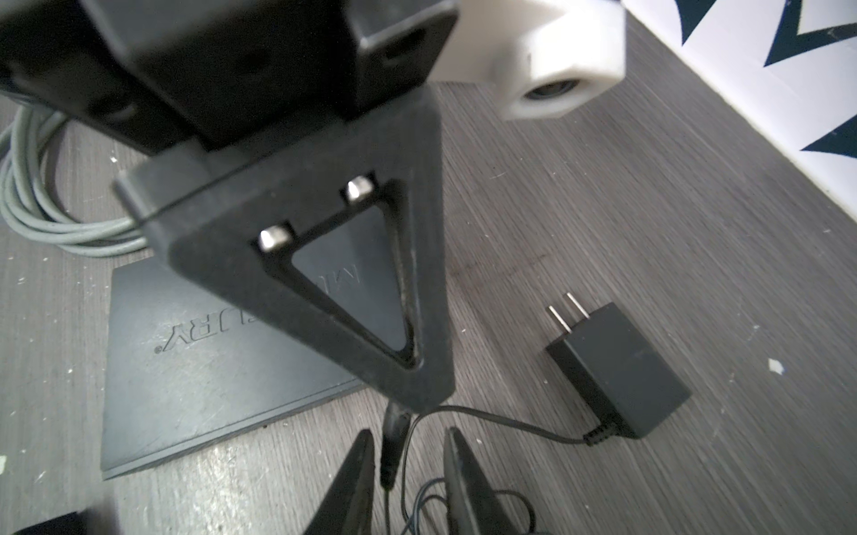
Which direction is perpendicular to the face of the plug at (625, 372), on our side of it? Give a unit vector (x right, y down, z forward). (0.02, -0.39, -0.92)
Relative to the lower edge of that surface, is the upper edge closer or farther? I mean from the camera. farther
